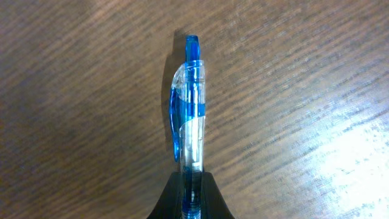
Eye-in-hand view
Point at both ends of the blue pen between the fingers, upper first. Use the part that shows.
(188, 35) and (190, 218)

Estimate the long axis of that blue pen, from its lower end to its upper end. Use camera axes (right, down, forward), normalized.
x=-0.01, y=-1.00, z=-0.08

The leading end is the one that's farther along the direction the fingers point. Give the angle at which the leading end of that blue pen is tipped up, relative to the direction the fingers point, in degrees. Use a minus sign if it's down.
70

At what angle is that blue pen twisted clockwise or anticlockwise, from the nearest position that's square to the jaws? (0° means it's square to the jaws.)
1 degree anticlockwise

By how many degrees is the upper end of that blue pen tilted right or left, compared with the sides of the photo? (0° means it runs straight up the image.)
1 degree left

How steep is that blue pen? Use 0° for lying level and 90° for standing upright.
5 degrees

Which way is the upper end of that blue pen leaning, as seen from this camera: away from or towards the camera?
towards

